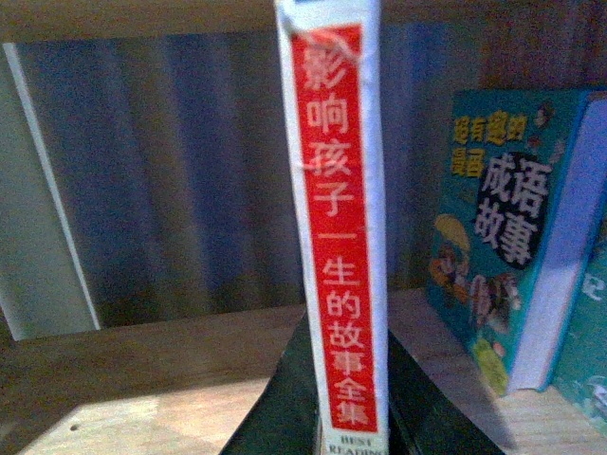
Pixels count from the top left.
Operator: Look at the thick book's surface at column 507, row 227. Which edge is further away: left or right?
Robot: Left
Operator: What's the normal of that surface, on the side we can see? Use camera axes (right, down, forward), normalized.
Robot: x=-0.99, y=0.02, z=-0.11
